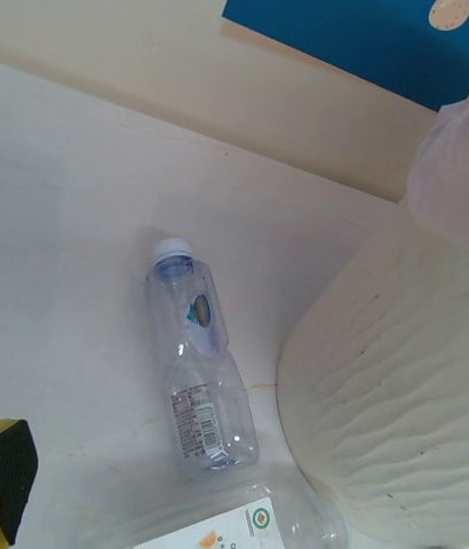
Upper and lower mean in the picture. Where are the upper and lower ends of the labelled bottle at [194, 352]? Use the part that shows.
[170, 239] and [221, 472]
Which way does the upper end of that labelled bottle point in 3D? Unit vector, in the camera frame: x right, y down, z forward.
(-0.24, -0.79, 0.56)
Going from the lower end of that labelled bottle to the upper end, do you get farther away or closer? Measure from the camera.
Farther away
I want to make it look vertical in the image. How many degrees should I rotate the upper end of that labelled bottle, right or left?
Turn it 12 degrees right
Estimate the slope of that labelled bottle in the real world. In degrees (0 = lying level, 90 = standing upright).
6 degrees
